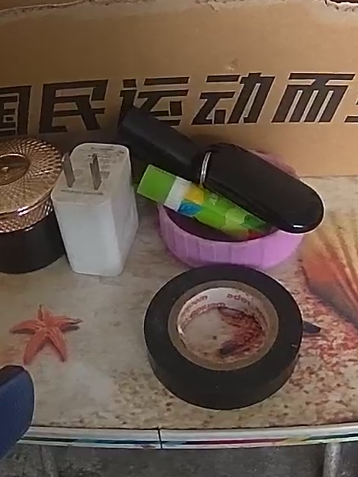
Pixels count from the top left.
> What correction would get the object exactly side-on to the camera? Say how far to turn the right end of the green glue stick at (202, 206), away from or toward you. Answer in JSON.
{"turn": "toward", "degrees": 2}
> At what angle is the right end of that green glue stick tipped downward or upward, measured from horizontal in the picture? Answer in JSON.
{"direction": "down", "degrees": 25}
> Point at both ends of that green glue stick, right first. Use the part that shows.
(263, 234) and (140, 178)
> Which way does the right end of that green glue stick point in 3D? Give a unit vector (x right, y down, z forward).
(0.91, 0.42, 0.02)
